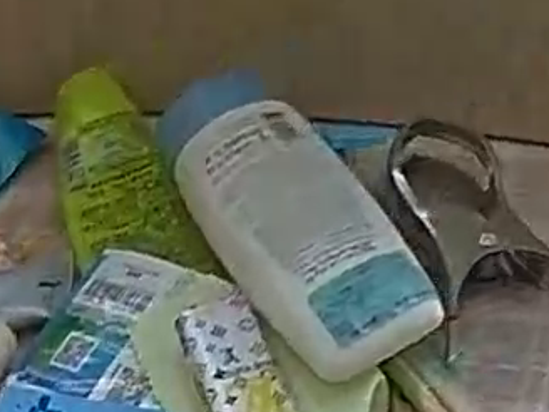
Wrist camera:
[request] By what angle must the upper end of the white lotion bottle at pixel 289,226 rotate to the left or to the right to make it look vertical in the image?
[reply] turn it to the right by 36 degrees
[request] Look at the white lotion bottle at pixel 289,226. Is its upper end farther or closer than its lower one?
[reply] farther
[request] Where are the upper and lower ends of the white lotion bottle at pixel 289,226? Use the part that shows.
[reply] 190,85 and 394,366
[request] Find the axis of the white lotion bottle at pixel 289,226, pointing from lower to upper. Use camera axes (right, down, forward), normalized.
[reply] [-0.43, -0.56, 0.71]
